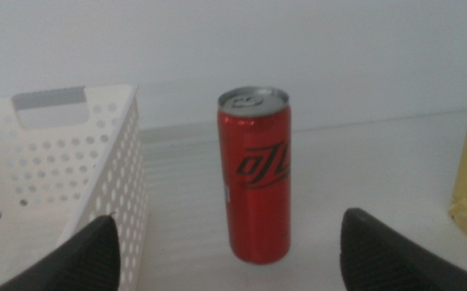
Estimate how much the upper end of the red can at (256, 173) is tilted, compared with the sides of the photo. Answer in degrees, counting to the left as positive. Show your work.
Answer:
Ends: upper (252, 86); lower (261, 263)
Result: 3
